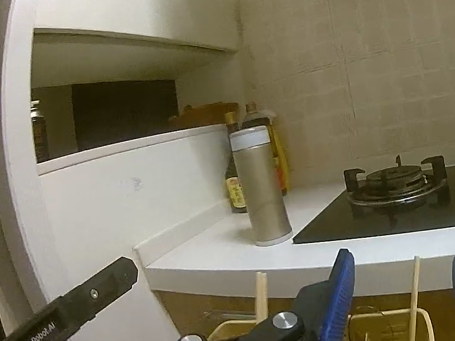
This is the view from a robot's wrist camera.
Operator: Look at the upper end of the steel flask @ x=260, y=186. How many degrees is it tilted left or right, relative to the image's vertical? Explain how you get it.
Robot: Ends: upper x=249, y=127; lower x=274, y=244
Result: 12° left
